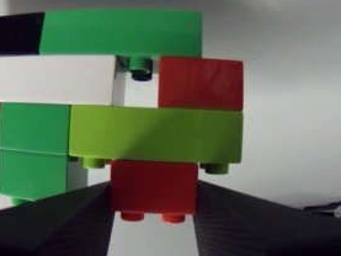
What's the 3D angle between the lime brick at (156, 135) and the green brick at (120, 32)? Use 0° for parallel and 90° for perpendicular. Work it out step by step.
Ends: right (242, 139); left (70, 130)
Axis, left to right (right, down, forward): (1.00, 0.05, 0.04)
Other ends: right (202, 34); left (39, 34)
Other axis, left to right: (1.00, 0.03, 0.05)
Result: 1°
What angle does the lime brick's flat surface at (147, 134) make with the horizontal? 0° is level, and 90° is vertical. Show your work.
Normal (right, down, forward): (0.05, -0.05, -1.00)
Up: (-0.07, 0.91, -0.42)
Result: 69°
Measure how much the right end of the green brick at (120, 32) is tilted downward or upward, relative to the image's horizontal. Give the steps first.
Ends: right (202, 34); left (39, 34)
Result: 0°
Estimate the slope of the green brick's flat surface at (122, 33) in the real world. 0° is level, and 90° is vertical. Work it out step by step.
Normal (right, down, forward): (0.05, -0.04, -1.00)
Up: (-0.07, 0.91, -0.42)
Result: 68°
